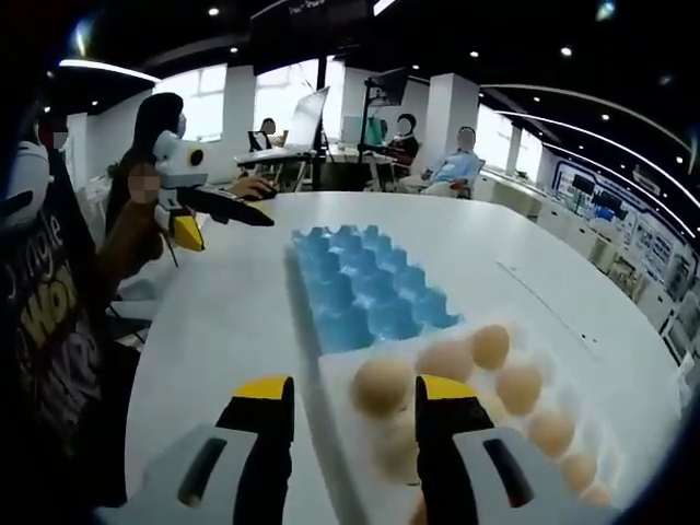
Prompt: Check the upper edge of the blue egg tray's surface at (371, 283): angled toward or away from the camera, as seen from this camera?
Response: away

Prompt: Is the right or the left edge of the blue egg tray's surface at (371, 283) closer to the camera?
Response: left

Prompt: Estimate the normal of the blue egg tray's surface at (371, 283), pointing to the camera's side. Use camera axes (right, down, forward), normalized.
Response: [0.10, -0.83, -0.55]

